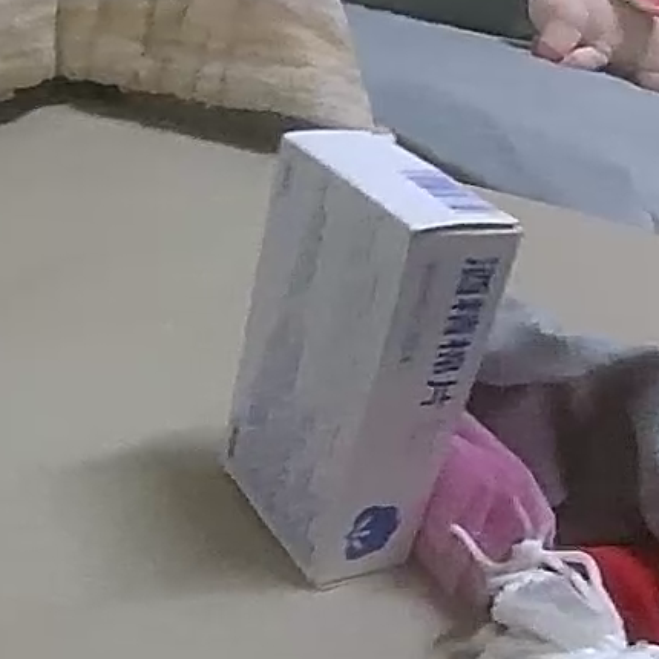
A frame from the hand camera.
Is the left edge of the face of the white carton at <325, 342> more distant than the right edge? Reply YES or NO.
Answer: YES
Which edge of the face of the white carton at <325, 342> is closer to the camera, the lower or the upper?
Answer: the upper edge
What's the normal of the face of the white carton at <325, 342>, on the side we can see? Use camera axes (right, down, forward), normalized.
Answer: (-0.81, 0.10, -0.57)
